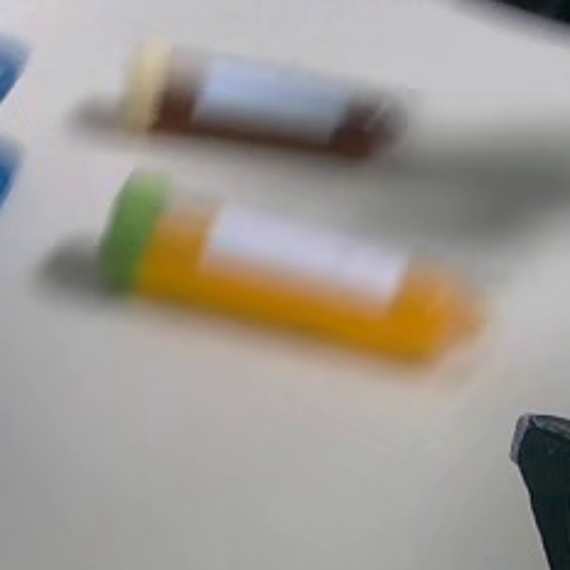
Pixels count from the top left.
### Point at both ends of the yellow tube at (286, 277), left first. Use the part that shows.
(107, 227) and (475, 330)

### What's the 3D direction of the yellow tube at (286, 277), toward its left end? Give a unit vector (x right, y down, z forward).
(-0.96, -0.28, -0.07)

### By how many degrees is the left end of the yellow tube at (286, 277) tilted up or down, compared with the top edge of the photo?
Up by 16°.

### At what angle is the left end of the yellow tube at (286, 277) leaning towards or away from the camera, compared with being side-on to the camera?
Towards by 4°.

